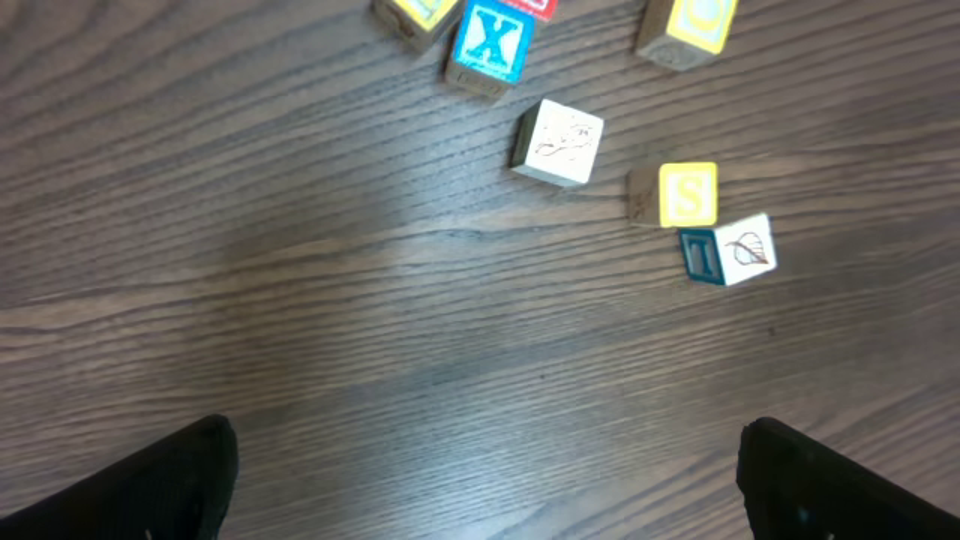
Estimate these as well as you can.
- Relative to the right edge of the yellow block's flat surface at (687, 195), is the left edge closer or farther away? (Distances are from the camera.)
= closer
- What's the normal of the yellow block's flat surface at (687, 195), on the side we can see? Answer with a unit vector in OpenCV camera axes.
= (0.19, 0.10, -0.98)
